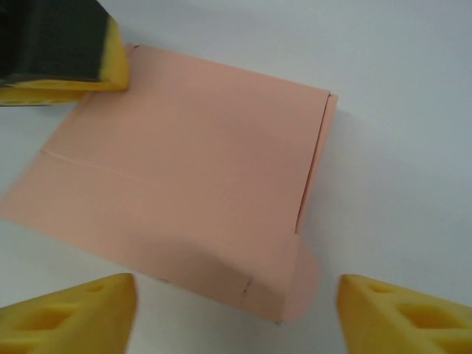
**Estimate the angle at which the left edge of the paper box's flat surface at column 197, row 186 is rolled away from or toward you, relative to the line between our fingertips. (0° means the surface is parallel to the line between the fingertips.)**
1° toward

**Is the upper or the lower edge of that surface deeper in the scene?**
upper

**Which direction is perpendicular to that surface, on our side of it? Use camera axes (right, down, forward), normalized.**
(0.00, -0.47, -0.88)

